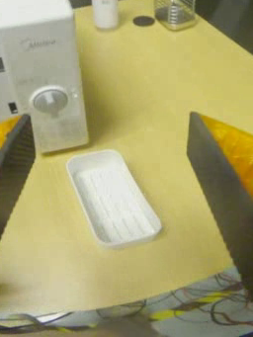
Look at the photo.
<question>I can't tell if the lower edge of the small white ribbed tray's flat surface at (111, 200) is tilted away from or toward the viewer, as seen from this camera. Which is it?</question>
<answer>Toward the viewer</answer>
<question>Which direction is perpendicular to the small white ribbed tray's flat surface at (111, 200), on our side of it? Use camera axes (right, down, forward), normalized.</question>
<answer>x=0.02, y=-0.53, z=-0.85</answer>
